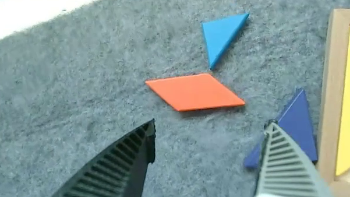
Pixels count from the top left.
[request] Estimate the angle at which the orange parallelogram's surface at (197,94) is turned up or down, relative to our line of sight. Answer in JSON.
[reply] {"direction": "up", "degrees": 5}
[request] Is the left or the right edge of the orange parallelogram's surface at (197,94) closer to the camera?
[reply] The right edge.
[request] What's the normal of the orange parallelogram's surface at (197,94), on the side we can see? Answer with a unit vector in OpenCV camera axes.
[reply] x=-0.29, y=-0.07, z=-0.96
